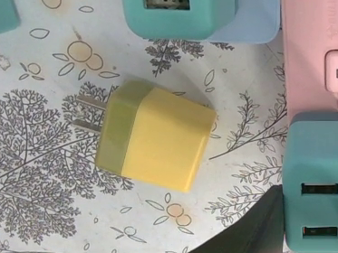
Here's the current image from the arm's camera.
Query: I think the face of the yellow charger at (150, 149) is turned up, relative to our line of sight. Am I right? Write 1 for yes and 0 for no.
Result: 0
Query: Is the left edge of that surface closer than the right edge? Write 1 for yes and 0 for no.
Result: 0
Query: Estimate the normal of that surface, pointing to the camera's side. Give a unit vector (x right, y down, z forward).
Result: [-0.24, 0.42, -0.88]
